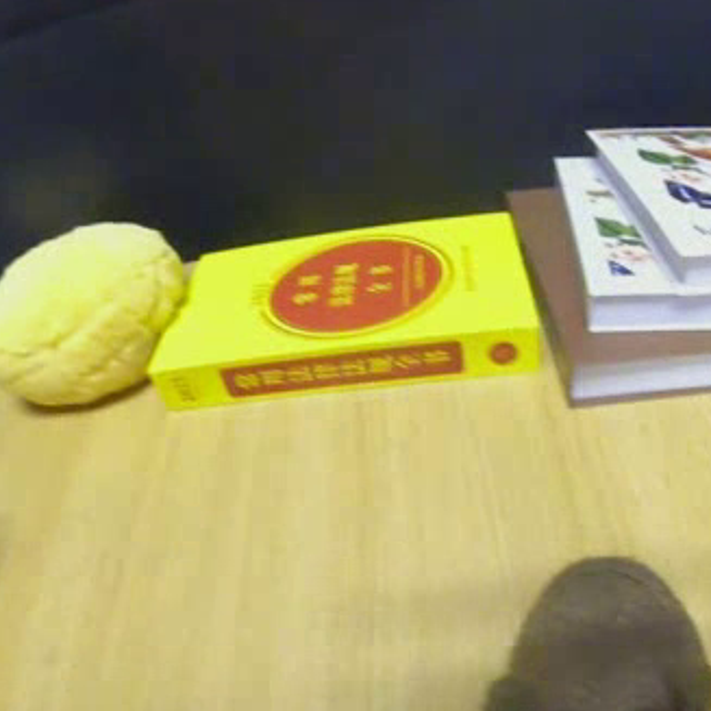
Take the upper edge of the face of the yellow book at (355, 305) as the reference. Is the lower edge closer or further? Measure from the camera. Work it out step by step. Normal (right, down, forward): x=-0.20, y=-0.77, z=-0.60
Result: closer
